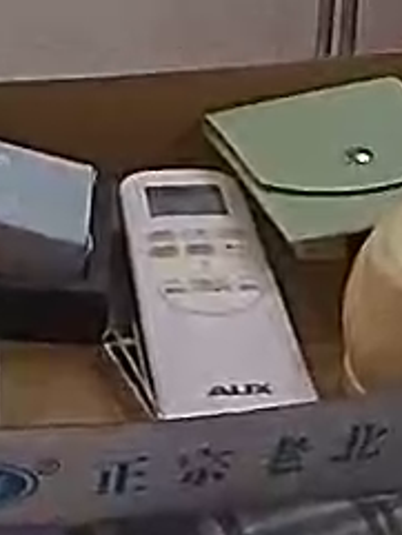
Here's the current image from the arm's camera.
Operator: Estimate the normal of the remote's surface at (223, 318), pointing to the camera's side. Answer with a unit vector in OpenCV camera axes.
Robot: x=0.02, y=-0.83, z=-0.56
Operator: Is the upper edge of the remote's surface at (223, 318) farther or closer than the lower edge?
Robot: farther
